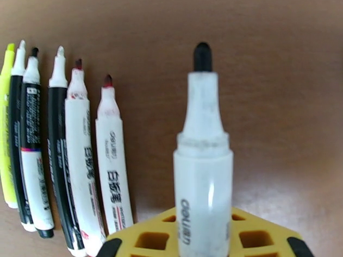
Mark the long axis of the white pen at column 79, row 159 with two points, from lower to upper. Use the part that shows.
column 99, row 256 and column 78, row 59
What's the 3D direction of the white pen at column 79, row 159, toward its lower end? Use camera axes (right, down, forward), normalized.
[0.06, 1.00, 0.00]
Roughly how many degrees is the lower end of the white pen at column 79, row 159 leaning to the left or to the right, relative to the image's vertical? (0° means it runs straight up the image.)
6° right.
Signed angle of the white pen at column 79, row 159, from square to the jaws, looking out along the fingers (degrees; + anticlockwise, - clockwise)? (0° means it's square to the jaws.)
5
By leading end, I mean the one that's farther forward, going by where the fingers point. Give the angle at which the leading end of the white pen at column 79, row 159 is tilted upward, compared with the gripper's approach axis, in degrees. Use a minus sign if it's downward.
56
